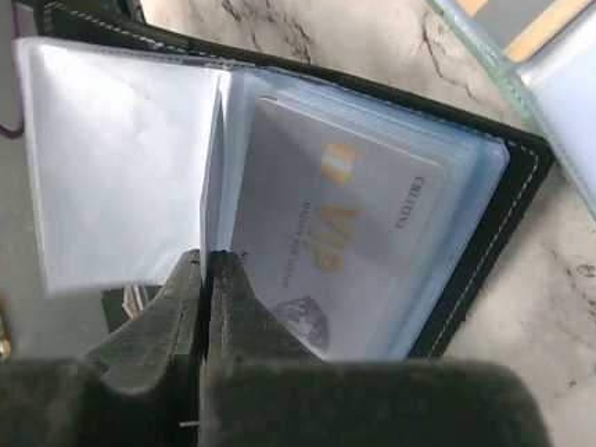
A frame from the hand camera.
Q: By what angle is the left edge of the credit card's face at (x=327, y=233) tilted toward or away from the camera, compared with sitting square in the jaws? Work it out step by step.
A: Normal (right, down, forward): [-0.21, 0.42, -0.88]
Line between the fingertips: [0.99, -0.02, 0.10]
Result: 18° away
